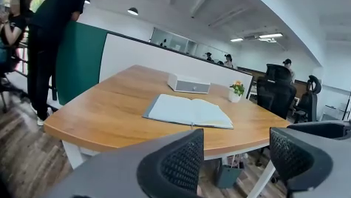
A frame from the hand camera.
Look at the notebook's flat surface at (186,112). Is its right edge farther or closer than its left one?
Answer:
Farther
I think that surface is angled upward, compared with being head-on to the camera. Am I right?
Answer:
Yes
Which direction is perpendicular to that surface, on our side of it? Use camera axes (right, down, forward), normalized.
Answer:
(0.18, -0.91, -0.37)
